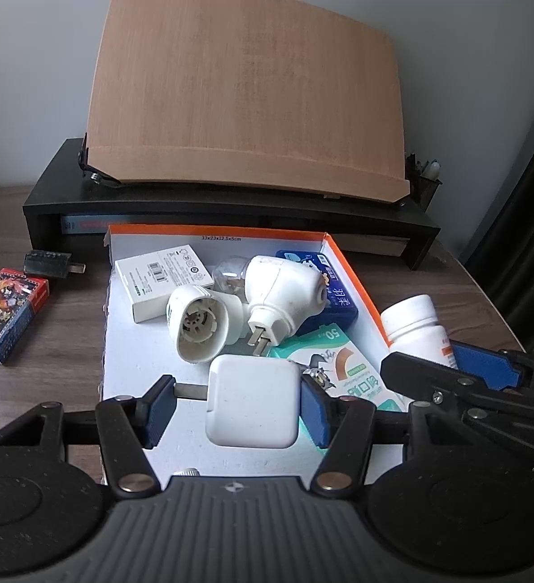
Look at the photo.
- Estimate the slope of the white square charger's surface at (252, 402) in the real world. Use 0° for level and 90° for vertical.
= 23 deg
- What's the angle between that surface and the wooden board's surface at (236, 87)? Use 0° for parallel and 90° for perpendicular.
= 41 deg
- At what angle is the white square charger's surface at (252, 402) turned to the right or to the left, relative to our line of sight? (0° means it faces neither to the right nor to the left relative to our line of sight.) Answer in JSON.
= {"direction": "right", "degrees": 1}
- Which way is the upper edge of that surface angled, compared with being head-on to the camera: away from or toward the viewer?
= away
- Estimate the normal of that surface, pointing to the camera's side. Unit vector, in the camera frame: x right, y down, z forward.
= (0.05, -0.45, -0.89)
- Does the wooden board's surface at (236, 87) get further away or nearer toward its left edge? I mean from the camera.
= nearer
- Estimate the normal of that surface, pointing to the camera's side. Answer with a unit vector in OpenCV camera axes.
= (0.35, 0.17, -0.92)
